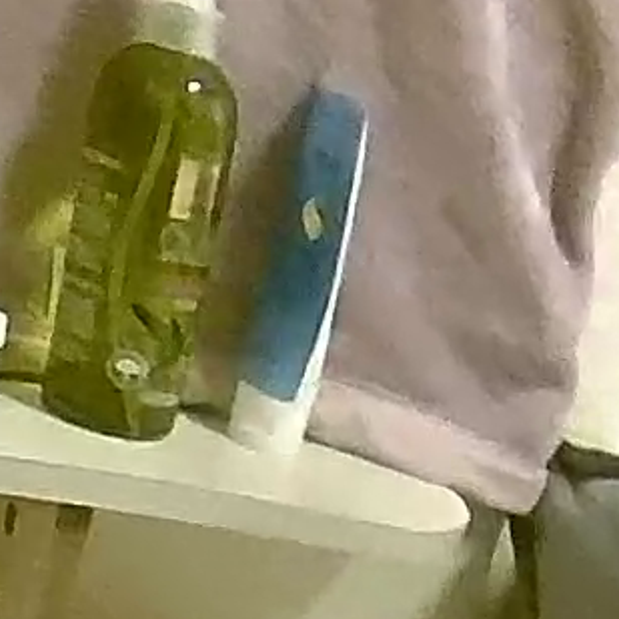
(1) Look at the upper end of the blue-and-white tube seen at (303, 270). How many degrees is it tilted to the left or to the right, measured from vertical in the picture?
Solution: To the right by 13 degrees.
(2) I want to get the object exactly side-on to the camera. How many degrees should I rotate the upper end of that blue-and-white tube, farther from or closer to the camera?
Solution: Turn it farther from the camera by 1 degree.
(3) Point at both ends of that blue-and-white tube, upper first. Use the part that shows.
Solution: (342, 92) and (259, 449)
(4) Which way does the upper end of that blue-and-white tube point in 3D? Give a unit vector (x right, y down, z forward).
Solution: x=0.28, y=-0.96, z=-0.05
